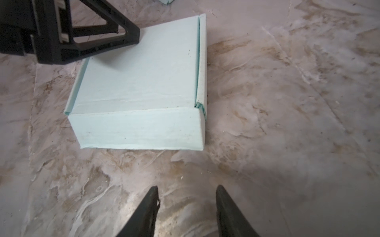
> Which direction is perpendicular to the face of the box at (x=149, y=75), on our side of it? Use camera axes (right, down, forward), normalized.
(-0.20, -0.36, -0.91)
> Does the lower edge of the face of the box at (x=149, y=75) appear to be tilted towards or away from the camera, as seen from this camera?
towards
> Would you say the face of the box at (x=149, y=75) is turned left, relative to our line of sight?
yes
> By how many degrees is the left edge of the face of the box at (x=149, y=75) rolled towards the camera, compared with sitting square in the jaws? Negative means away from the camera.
-14
